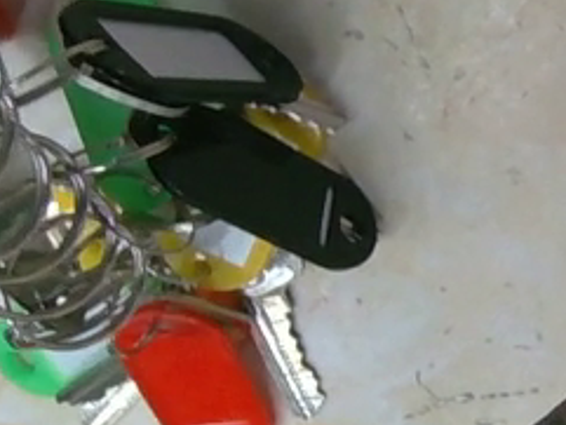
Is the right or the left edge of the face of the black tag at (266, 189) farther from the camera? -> right
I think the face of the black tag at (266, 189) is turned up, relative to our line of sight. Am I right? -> yes
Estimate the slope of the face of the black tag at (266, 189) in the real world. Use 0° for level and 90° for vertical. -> 75°
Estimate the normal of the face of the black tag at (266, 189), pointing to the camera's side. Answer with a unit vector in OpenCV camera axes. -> (0.60, -0.26, -0.76)
